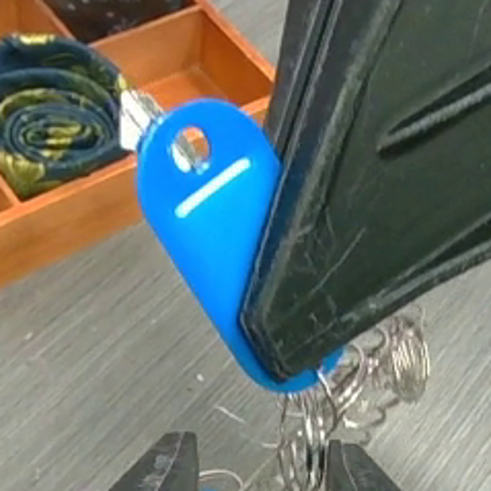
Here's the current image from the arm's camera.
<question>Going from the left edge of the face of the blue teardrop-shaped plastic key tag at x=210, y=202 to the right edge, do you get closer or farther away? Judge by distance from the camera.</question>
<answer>farther away</answer>
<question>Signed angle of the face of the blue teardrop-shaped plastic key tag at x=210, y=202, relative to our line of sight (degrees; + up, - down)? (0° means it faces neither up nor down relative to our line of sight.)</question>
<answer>-2</answer>
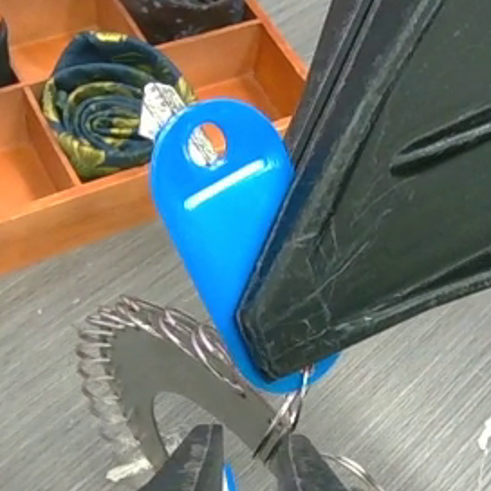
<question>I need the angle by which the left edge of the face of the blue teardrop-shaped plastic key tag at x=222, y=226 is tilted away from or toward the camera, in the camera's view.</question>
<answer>20° toward</answer>
